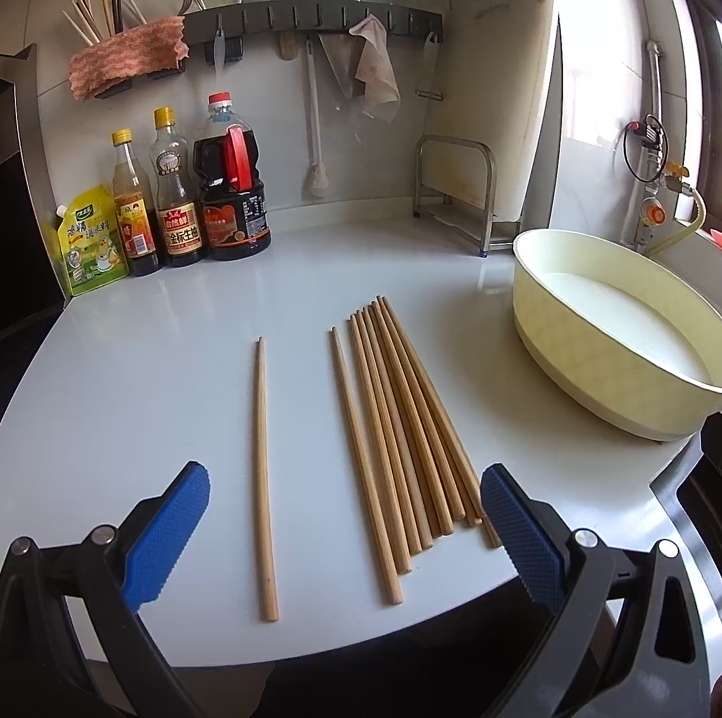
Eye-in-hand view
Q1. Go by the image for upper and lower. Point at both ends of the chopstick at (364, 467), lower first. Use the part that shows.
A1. (396, 604) and (332, 328)

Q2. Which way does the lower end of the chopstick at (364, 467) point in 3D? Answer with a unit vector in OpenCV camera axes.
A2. (0.19, 0.62, -0.76)

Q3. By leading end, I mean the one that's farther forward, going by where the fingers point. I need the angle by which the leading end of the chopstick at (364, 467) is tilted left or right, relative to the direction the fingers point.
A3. left by 10 degrees

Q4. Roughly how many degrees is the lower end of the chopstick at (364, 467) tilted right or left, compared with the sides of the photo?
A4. right by 13 degrees

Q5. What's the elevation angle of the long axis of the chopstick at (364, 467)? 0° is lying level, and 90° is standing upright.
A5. 0 degrees

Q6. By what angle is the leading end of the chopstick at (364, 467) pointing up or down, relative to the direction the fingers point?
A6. up by 25 degrees

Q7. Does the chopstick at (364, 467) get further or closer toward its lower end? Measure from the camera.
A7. closer

